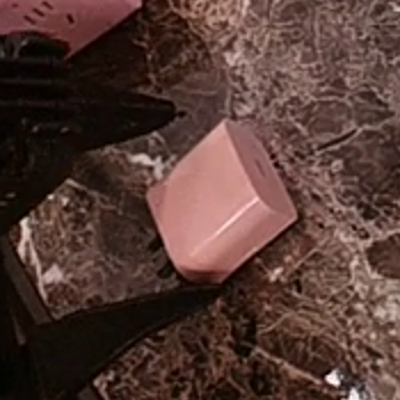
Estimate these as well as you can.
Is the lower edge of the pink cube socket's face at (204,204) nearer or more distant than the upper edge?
Nearer.
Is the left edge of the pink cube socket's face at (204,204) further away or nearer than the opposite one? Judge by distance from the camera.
Further away.
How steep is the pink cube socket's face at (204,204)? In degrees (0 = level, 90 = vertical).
4°.
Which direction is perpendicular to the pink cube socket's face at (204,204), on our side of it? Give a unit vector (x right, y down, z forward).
[-0.67, -0.20, -0.72]
